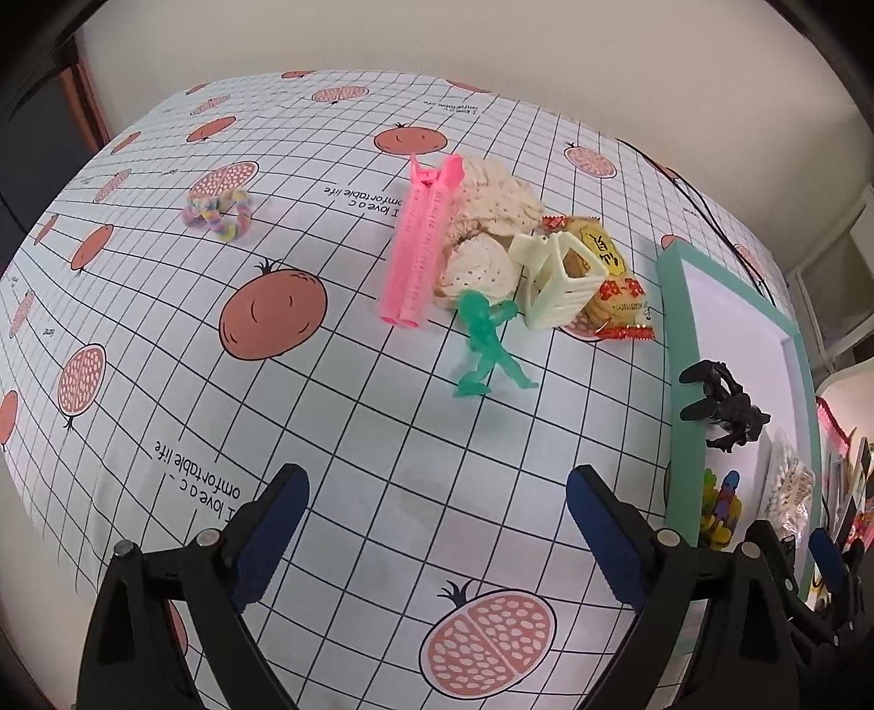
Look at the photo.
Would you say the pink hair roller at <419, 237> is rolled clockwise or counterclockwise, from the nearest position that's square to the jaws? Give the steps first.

Ends: upper <444, 150>; lower <397, 326>
Axis, lower to upper (right, down, forward): x=0.21, y=-0.97, z=0.14
Fingers: x=-0.01, y=-0.20, z=0.98
Result: clockwise

